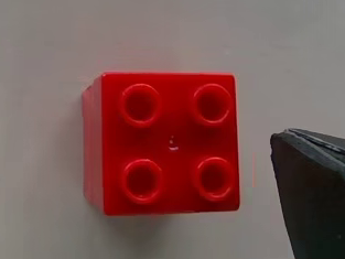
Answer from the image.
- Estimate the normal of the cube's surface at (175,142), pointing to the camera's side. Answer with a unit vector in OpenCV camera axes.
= (0.30, -0.01, -0.96)
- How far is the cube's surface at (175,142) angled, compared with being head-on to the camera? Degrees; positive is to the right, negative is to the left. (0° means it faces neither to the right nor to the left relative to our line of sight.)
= 18
